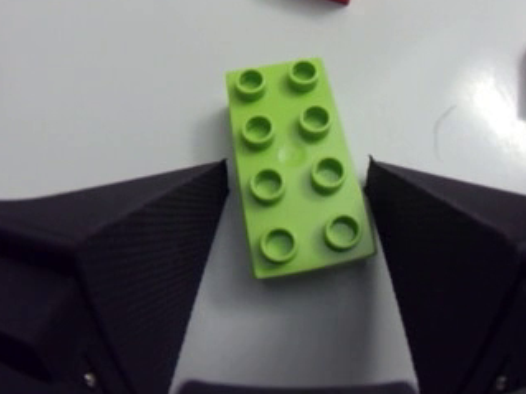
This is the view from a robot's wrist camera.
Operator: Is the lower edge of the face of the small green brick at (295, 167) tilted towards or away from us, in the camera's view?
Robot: Towards
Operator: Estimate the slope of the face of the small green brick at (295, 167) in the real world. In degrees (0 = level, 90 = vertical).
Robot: 2°
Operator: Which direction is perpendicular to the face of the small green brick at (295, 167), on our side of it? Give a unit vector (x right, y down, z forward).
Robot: [-0.05, -0.29, -0.96]
